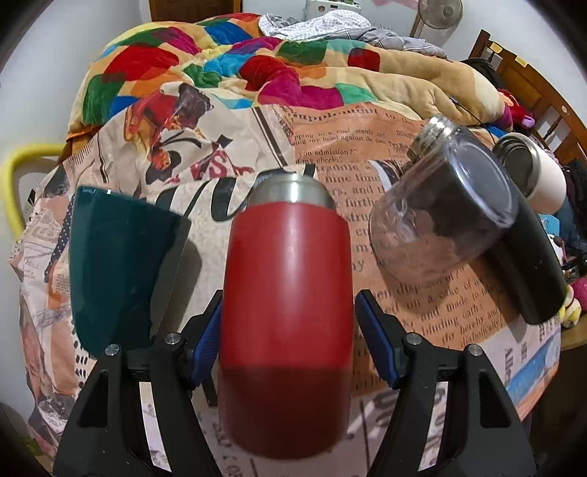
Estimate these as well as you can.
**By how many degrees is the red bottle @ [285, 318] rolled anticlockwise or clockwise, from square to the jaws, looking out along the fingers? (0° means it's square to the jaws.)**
clockwise by 1 degree

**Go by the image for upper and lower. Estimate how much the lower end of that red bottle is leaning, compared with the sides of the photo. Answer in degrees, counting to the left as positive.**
1

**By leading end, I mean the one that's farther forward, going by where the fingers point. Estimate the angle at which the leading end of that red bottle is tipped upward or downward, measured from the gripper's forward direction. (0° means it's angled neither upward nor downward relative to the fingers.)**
upward by 54 degrees

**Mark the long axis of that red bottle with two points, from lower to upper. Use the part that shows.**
[283, 459] and [288, 173]

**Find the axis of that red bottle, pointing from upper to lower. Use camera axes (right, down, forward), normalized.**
x=-0.01, y=0.94, z=-0.34

